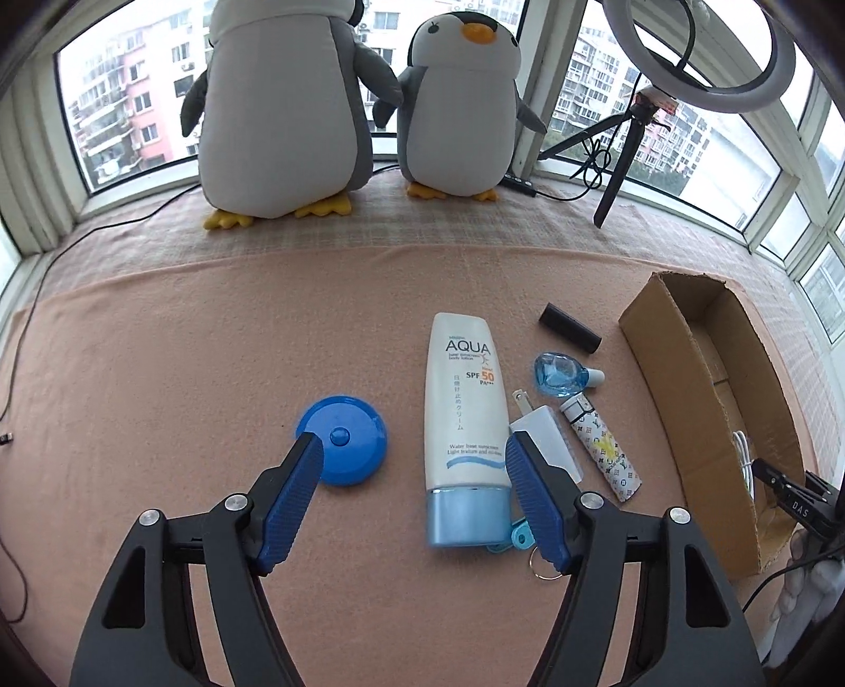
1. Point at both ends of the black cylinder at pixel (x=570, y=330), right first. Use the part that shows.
(x=597, y=349) and (x=542, y=311)
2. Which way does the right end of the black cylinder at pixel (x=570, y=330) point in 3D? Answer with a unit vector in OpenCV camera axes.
(0.83, 0.53, -0.19)
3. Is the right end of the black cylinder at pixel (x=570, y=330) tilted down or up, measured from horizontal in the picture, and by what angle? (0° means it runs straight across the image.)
down by 34 degrees
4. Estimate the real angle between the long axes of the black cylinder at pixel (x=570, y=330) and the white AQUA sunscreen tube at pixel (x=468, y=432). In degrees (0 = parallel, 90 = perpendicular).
59 degrees
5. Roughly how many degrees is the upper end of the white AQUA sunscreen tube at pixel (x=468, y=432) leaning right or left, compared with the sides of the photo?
left by 2 degrees
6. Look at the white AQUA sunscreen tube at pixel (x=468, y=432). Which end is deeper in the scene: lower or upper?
upper
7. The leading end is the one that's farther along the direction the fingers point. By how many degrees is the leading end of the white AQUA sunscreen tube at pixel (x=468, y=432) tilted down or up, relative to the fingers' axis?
up by 40 degrees
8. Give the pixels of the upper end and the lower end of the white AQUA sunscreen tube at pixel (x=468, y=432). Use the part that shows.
(x=462, y=311) and (x=470, y=551)
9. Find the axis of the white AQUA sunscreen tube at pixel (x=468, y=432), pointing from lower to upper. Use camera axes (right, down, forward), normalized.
(0.02, -0.81, 0.59)
